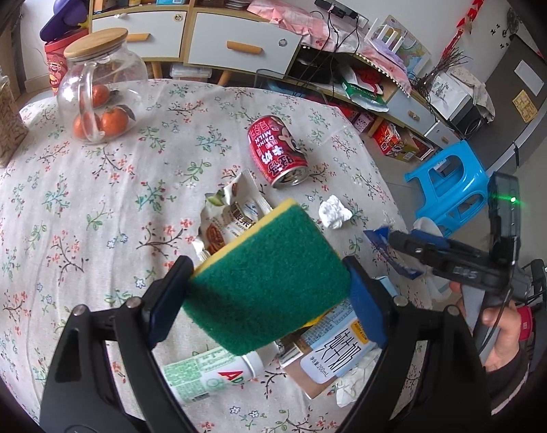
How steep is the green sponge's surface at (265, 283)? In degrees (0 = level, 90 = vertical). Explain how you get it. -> Normal (right, down, forward): (0.05, 0.07, -1.00)
Up: (0.36, -0.44, -0.82)
Result: 36°
